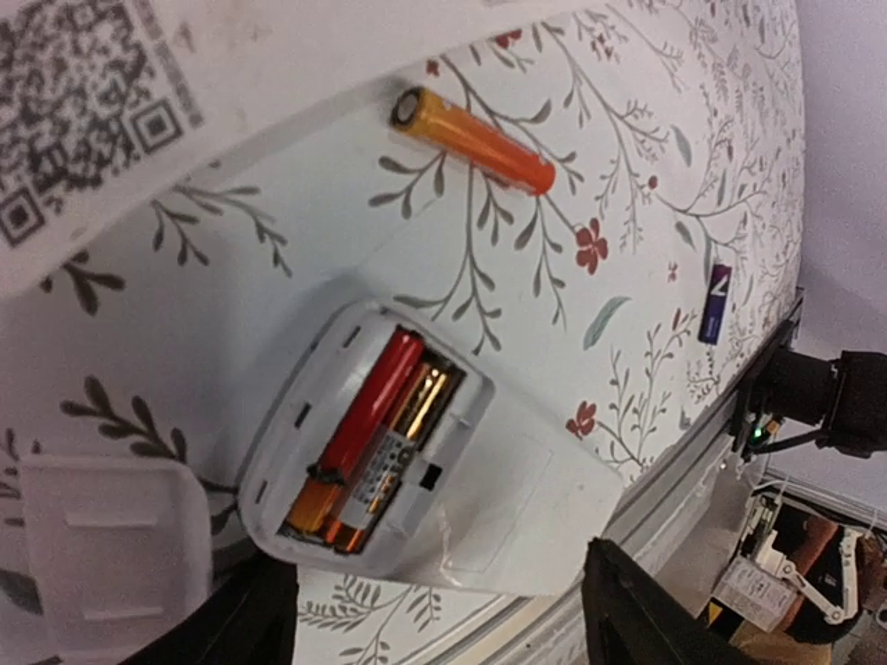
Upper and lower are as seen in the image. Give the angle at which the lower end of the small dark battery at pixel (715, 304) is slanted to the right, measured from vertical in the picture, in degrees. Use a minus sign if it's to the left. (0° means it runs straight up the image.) -11
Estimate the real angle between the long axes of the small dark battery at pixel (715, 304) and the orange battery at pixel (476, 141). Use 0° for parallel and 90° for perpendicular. 88 degrees
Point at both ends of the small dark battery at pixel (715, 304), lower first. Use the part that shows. (707, 343) and (723, 265)
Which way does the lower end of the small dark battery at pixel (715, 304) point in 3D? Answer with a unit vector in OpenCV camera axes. x=-0.21, y=0.97, z=0.11
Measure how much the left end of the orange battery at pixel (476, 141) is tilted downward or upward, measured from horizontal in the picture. up by 29 degrees
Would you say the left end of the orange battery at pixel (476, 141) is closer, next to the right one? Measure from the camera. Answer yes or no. yes
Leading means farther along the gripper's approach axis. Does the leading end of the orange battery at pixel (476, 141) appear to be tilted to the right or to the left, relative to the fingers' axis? right
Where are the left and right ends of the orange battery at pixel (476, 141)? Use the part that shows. (398, 100) and (552, 185)
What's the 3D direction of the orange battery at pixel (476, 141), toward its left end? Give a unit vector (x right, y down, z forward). x=-0.73, y=-0.12, z=-0.68
